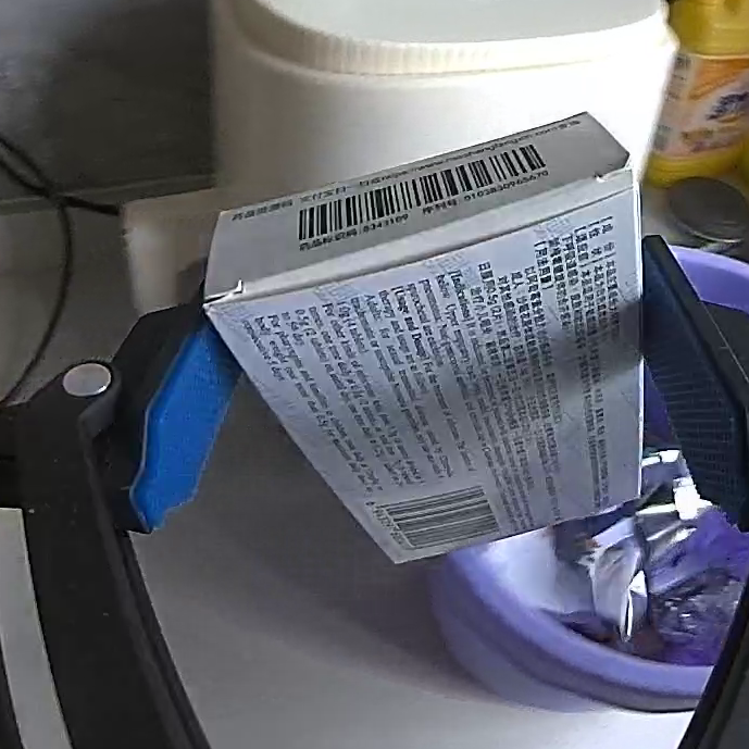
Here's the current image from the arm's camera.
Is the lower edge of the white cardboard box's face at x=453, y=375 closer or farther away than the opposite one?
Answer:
Farther away
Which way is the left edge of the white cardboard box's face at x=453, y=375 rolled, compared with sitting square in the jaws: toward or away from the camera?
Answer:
Toward
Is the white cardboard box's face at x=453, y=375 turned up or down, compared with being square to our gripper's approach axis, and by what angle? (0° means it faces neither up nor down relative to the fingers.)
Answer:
7° down
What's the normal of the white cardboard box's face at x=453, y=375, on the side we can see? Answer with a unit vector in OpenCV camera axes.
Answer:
(0.08, 0.73, -0.68)
